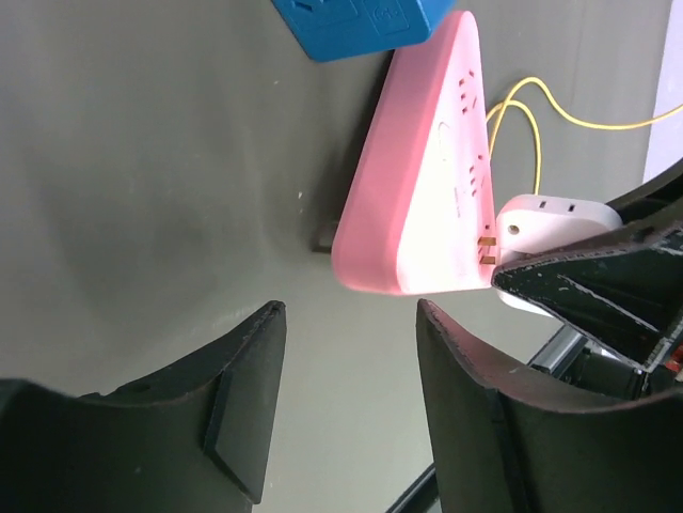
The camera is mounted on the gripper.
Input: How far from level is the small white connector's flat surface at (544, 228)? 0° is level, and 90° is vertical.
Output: 75°
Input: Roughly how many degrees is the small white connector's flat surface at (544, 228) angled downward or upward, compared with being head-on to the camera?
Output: 34° down
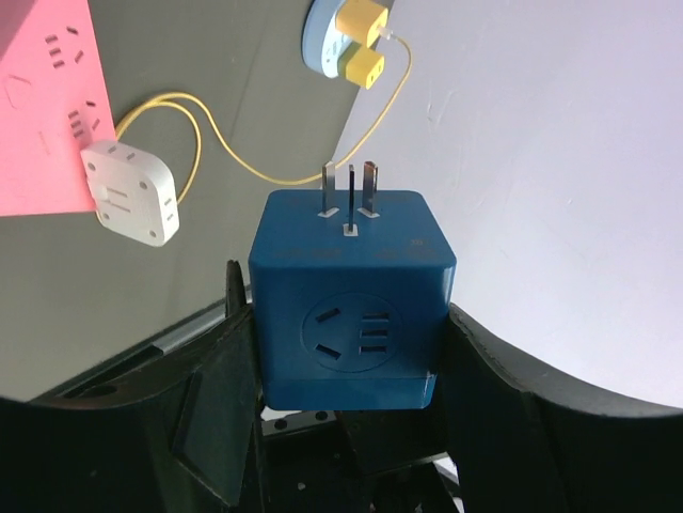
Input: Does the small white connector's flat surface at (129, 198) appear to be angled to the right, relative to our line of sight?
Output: No
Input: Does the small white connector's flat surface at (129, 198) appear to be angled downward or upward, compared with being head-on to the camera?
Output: Down
